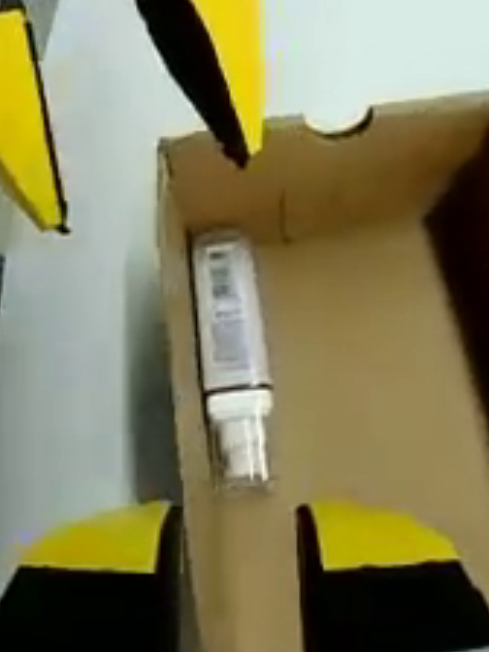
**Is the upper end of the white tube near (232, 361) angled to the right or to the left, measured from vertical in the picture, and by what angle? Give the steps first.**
Ends: upper (218, 232); lower (246, 489)
Result: to the left by 6°

